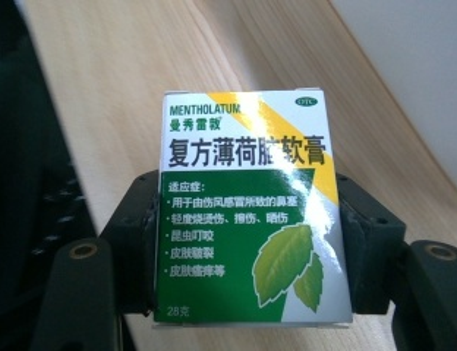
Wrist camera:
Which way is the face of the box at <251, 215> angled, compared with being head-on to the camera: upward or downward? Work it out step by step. Normal (right, down, forward): (0.02, -0.30, -0.95)
Result: upward
